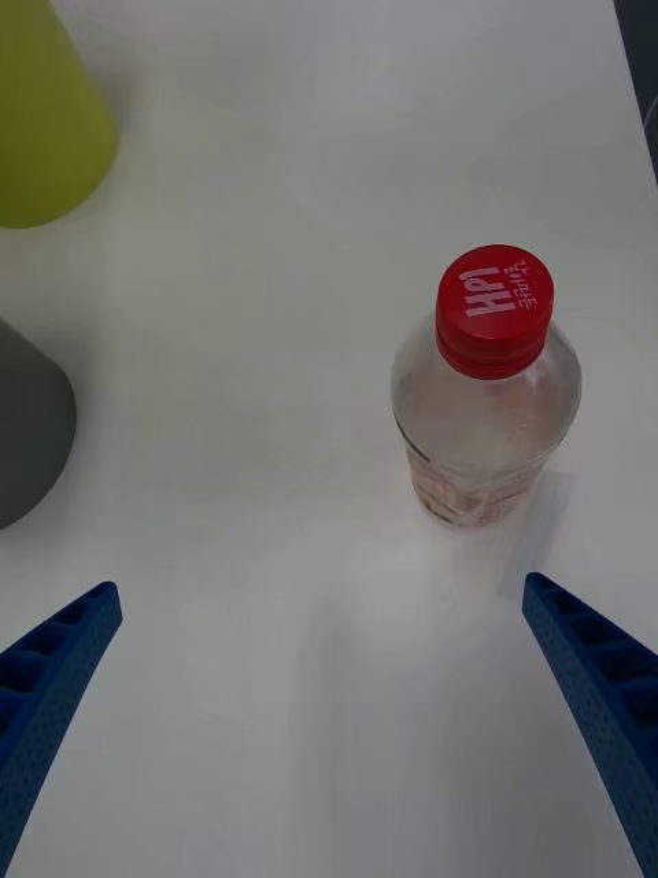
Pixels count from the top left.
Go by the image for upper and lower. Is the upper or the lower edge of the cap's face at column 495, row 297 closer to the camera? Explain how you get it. Normal (right, down, forward): [-0.21, -0.28, -0.94]
Result: the lower edge
